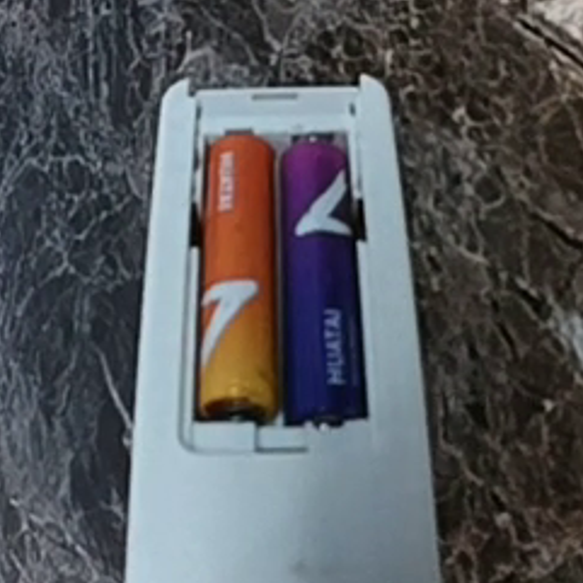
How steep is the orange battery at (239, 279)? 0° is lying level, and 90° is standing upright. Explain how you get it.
Ends: lower (241, 422); upper (237, 136)
Axis, upper to lower (right, down, forward): (0.05, 0.85, -0.52)
Up: (-0.58, 0.04, -0.81)
Result: 25 degrees
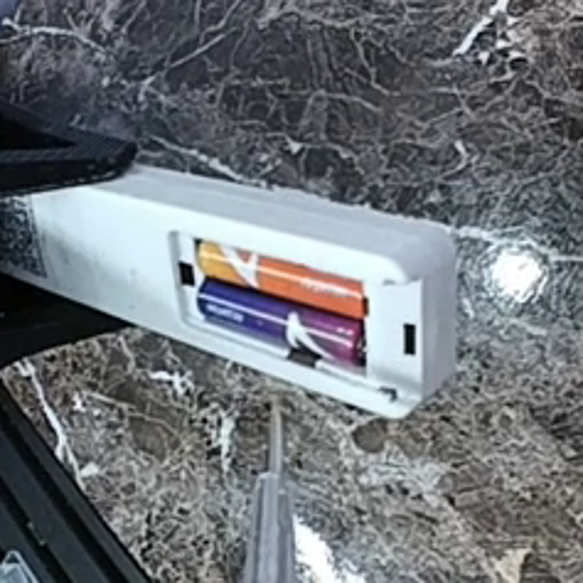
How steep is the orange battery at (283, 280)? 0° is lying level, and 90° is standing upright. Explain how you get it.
Ends: right (368, 304); left (197, 255)
Axis, left to right (right, down, forward): (0.81, 0.24, -0.54)
Up: (-0.53, -0.30, -0.79)
Result: 4 degrees
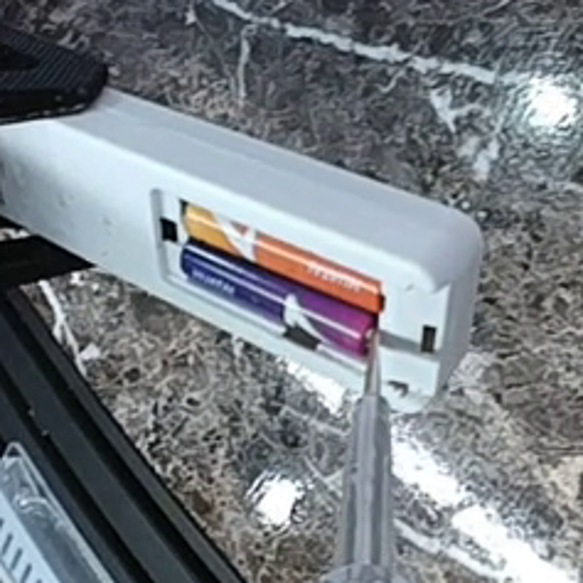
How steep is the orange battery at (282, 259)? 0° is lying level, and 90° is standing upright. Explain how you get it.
Ends: left (180, 216); right (384, 300)
Axis, right to left (right, down, forward): (-0.83, -0.36, 0.42)
Up: (-0.57, -0.12, -0.81)
Result: 10 degrees
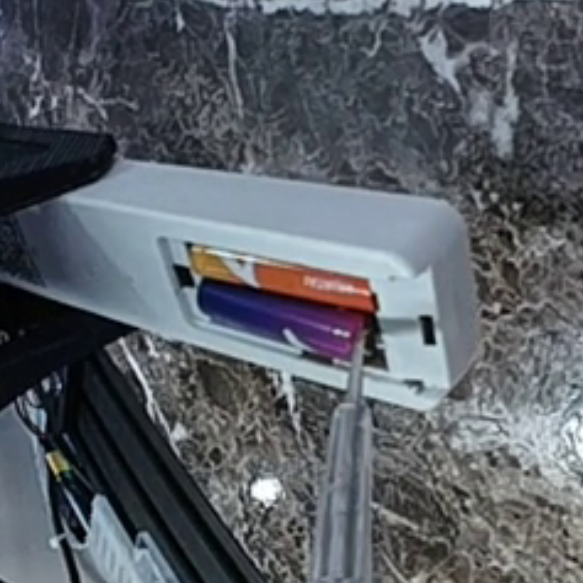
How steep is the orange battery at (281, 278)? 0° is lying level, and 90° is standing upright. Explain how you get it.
Ends: left (185, 258); right (377, 297)
Axis, right to left (right, down, forward): (-0.80, -0.17, 0.58)
Up: (-0.82, 0.08, -0.56)
Result: 19 degrees
